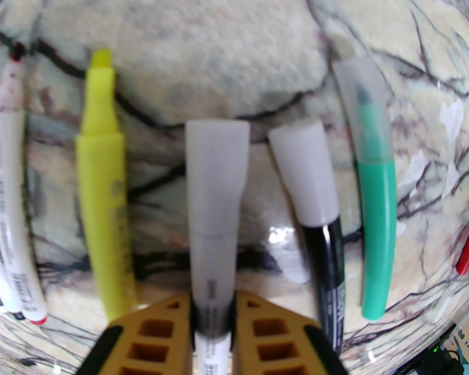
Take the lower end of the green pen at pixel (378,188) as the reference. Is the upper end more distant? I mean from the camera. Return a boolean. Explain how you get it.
Ends: upper (351,58); lower (370,320)
Axis, lower to upper (right, down, forward): [-0.30, -0.90, -0.31]
Result: False
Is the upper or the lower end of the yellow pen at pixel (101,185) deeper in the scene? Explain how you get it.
Ends: upper (104,49); lower (125,319)
Axis, lower to upper (right, down, forward): [0.07, -0.96, -0.27]
Result: Lower
